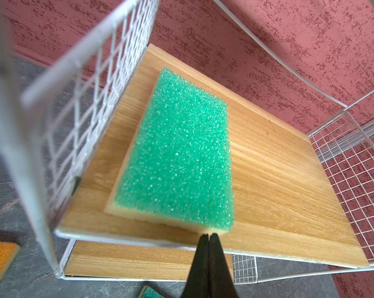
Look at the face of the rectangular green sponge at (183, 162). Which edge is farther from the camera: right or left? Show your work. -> Normal (right, down, forward): [0.42, -0.54, -0.73]
Result: right
